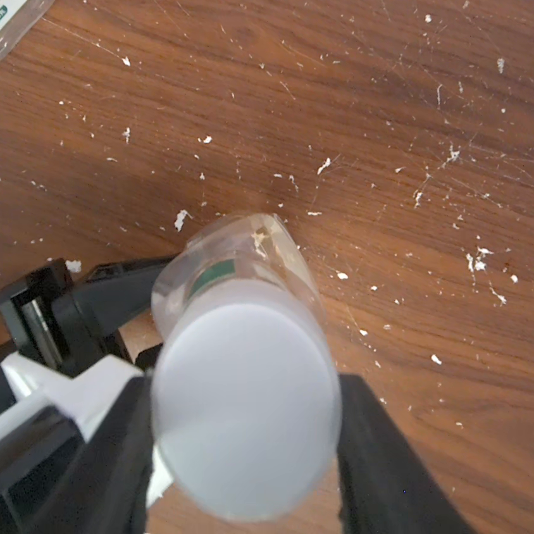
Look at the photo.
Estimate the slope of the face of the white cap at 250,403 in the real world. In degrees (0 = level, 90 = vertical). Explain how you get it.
Normal (right, down, forward): x=0.05, y=0.26, z=-0.96
Up: x=0.05, y=0.17, z=-0.98
Result: 6°
